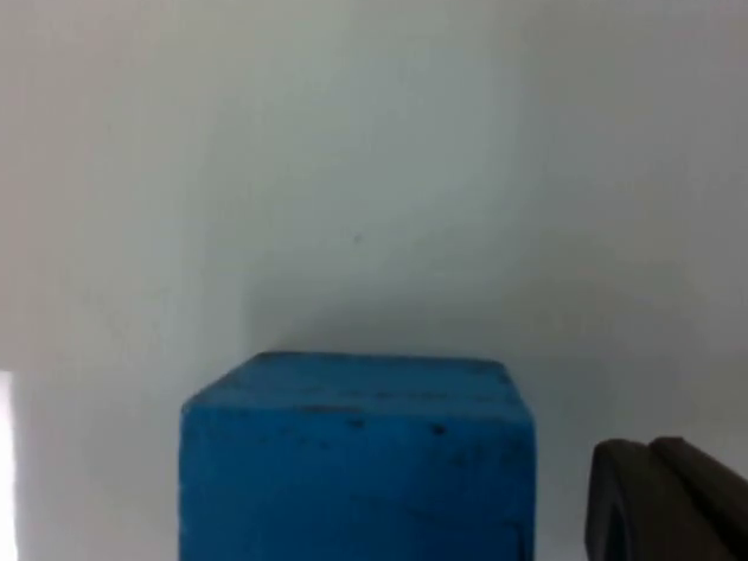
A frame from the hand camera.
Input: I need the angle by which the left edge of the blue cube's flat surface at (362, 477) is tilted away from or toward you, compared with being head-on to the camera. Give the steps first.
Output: Normal (right, down, forward): [-0.10, -0.02, -0.99]
Result: Away by 7 degrees
